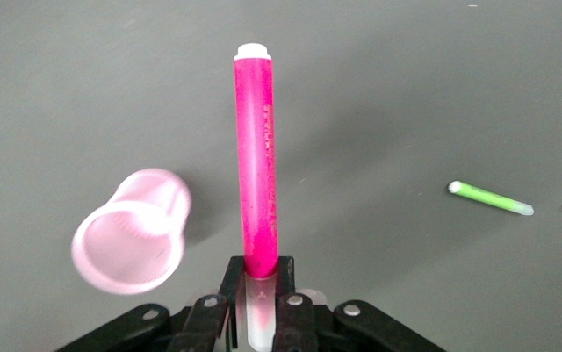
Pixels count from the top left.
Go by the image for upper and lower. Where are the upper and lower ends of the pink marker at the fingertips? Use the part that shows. x=251, y=43 and x=262, y=277
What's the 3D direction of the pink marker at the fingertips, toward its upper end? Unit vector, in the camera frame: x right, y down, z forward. (-0.03, -0.97, -0.24)
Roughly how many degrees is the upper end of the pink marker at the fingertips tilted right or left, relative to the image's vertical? left by 3 degrees
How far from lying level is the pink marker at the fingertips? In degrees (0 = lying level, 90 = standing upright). 6 degrees
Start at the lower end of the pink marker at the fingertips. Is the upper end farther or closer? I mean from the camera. closer
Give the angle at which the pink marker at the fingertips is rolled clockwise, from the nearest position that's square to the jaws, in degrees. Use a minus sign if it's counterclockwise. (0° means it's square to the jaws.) -1
